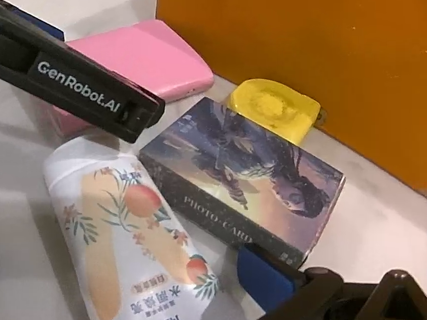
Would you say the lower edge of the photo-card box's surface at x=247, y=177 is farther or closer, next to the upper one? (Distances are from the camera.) Closer
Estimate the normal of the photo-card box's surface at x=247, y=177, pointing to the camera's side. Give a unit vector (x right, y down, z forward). (0.18, -0.68, -0.71)
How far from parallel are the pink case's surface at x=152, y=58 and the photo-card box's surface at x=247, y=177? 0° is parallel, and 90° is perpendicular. 7 deg
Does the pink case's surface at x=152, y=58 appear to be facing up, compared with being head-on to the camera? Yes
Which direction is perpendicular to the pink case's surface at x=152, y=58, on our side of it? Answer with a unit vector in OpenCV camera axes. (0.22, -0.58, -0.78)
